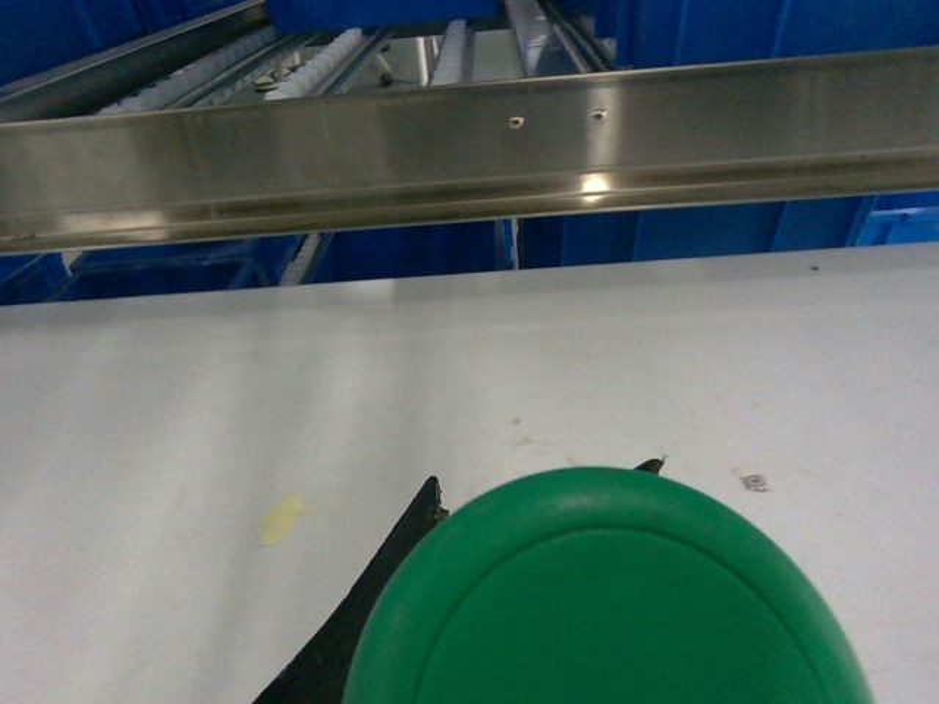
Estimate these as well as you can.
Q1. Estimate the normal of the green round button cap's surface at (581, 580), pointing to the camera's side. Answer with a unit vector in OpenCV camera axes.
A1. (-0.07, -0.63, -0.77)

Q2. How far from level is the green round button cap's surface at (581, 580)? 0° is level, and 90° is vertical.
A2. 5°

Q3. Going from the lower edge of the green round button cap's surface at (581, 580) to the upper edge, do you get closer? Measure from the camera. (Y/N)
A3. N

